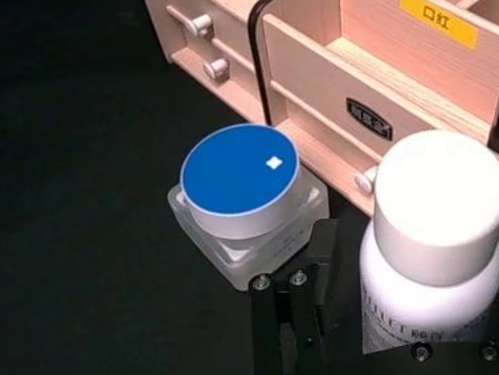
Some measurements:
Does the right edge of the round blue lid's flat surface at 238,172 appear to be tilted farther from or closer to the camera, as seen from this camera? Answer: Closer.
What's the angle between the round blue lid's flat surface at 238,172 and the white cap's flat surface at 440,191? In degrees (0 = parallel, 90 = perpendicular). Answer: 10°.
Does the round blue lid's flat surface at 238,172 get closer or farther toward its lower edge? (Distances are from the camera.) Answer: Closer.
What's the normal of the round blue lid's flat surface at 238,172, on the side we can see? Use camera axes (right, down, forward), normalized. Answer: (-0.21, -0.61, -0.77)
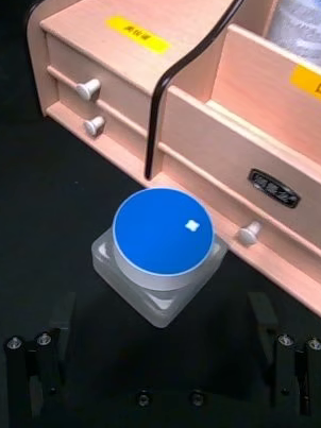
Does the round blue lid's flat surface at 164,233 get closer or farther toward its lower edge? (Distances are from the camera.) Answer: Closer.
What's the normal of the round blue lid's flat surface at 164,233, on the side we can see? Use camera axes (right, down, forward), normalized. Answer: (0.04, -0.54, -0.84)
